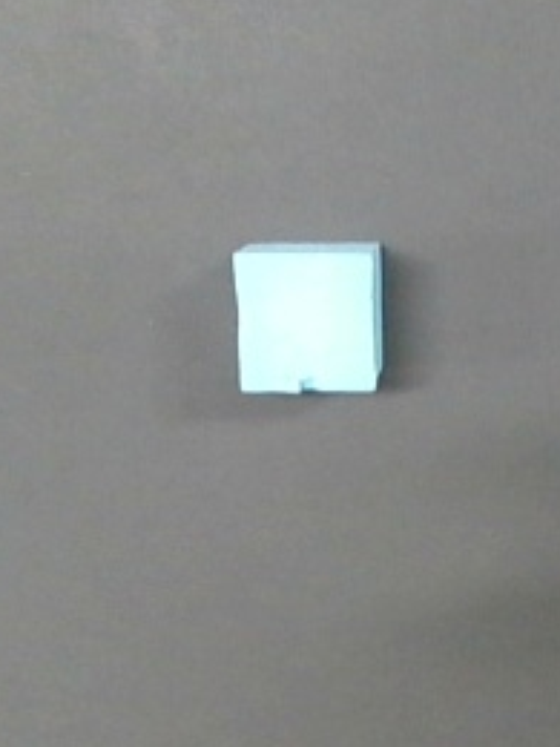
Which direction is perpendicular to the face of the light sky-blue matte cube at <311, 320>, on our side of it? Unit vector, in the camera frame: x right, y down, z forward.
x=-0.18, y=0.24, z=-0.95
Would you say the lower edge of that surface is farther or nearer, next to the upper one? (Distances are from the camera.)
Farther.
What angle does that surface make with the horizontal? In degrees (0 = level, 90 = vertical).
6 deg.
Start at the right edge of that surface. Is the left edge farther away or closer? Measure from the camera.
Farther away.
